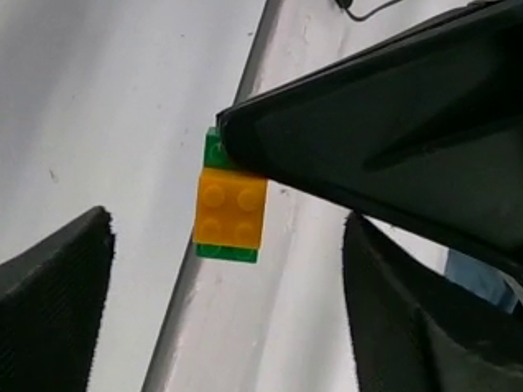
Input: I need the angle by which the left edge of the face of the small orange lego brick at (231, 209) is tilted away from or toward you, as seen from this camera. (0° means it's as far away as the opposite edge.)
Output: 0°
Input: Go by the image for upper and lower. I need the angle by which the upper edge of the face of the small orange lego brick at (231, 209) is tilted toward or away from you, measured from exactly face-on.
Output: toward by 7°
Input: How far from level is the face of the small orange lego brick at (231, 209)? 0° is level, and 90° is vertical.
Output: 59°
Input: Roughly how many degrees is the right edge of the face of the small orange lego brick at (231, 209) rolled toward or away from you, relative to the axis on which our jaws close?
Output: away by 2°
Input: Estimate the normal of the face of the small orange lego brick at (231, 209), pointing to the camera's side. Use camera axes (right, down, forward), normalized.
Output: (0.04, 0.10, -0.99)
